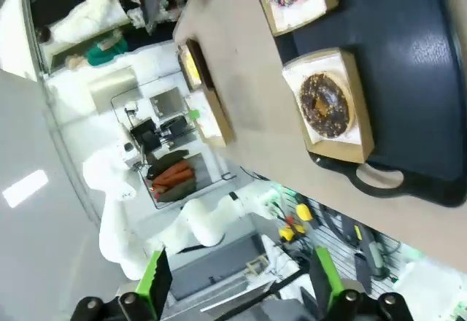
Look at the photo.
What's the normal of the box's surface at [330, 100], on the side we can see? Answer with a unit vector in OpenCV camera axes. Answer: (-0.86, 0.40, -0.31)
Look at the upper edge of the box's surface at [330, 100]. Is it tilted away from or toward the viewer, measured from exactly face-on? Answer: toward
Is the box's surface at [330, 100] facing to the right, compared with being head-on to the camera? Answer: no
